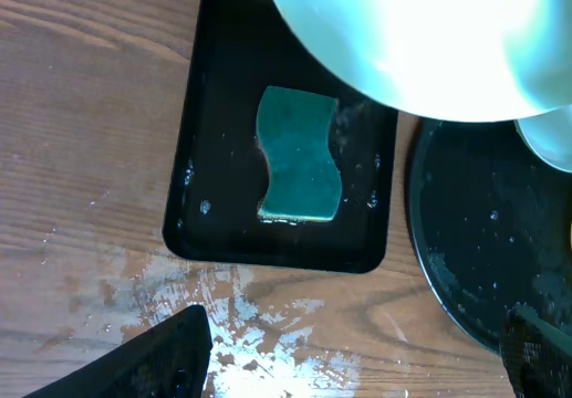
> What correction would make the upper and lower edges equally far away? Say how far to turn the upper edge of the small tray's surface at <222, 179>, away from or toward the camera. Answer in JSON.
{"turn": "toward", "degrees": 7}
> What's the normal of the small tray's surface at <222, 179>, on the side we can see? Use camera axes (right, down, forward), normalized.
(0.08, -0.07, -0.99)
